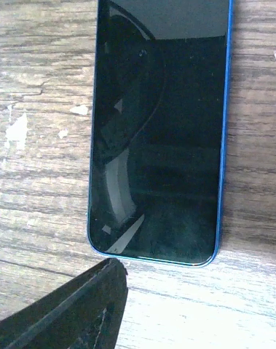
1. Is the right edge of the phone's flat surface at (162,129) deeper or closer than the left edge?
closer
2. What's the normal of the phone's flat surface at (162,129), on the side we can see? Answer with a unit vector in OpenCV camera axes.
x=-0.49, y=-0.01, z=-0.87
